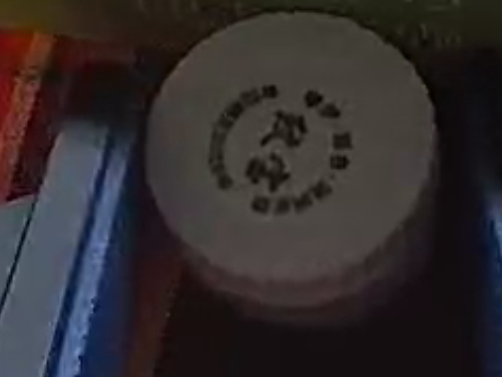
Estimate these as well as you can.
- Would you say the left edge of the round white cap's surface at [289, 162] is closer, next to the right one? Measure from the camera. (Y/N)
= N
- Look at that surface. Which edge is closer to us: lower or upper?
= the lower edge
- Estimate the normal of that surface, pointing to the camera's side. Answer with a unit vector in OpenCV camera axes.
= x=-0.18, y=-0.25, z=-0.95
